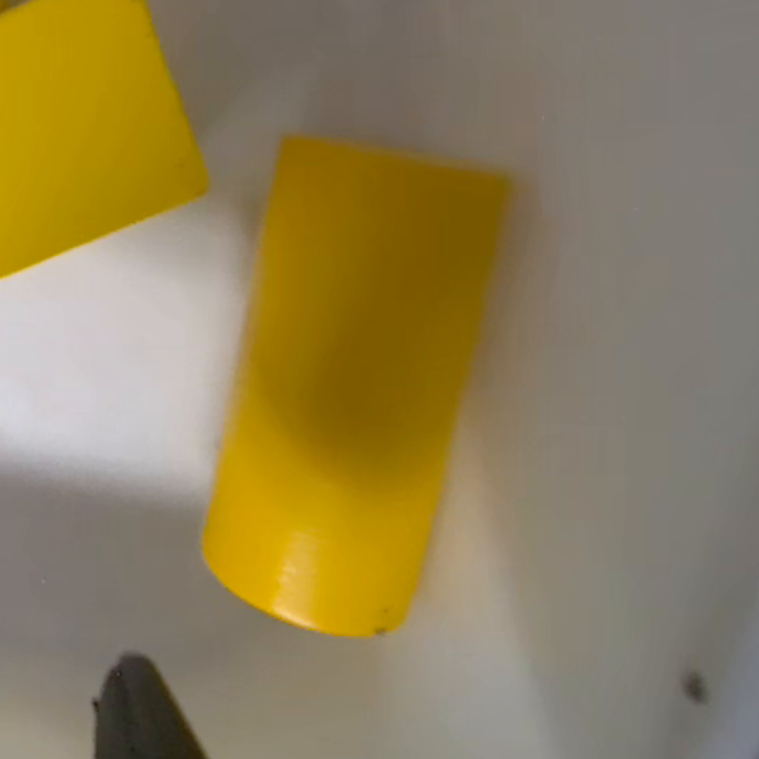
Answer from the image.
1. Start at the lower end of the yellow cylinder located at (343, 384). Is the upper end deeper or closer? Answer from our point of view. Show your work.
Ends: upper (377, 149); lower (307, 629)
Axis, lower to upper (right, down, forward): (0.17, -0.97, -0.19)
Result: Closer
